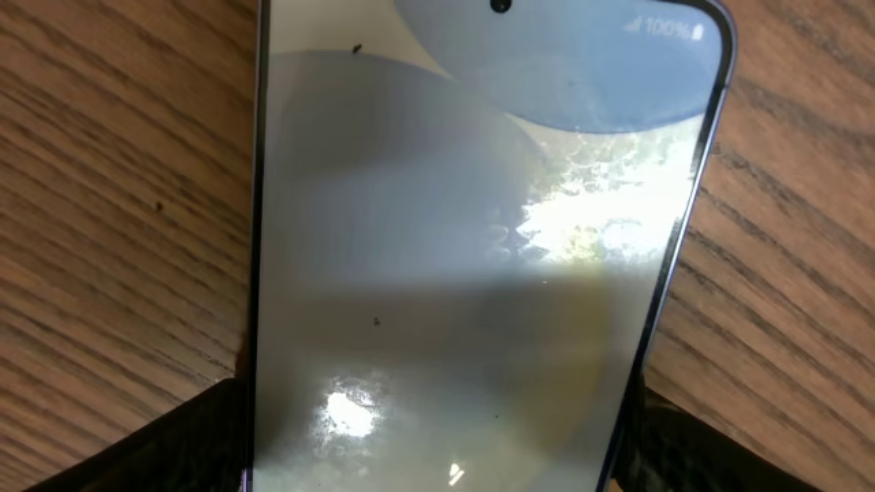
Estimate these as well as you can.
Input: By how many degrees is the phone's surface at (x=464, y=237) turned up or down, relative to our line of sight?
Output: 14° down
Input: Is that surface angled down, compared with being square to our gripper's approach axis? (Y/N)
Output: N
